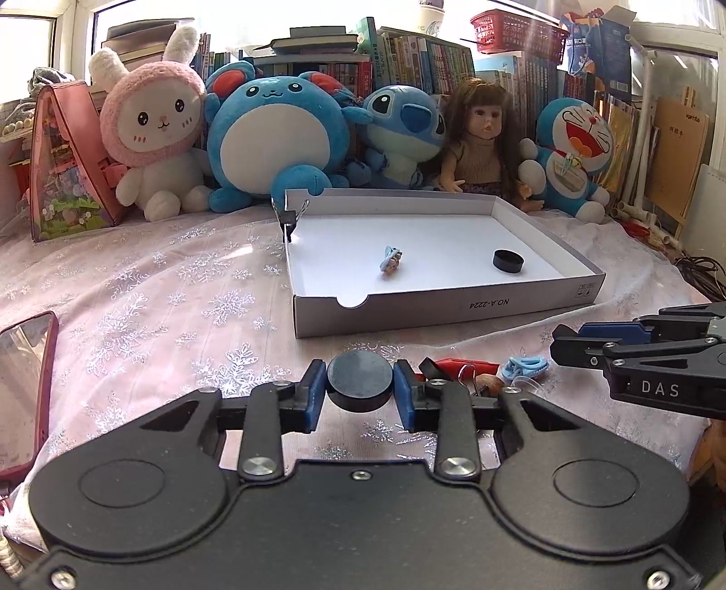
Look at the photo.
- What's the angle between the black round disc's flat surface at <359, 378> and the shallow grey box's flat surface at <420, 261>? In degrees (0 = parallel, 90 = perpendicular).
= 3°
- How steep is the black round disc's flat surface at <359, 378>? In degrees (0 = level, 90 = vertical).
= 4°
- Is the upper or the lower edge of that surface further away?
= the upper edge
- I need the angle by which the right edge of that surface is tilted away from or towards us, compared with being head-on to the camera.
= away from us by 4°
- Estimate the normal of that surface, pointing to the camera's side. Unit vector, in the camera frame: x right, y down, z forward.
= [0.06, -0.78, -0.62]
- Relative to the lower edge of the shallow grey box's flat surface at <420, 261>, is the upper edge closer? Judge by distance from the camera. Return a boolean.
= false
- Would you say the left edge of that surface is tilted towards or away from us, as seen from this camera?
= towards us
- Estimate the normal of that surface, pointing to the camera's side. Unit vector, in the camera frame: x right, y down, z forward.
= [0.08, -0.81, -0.58]
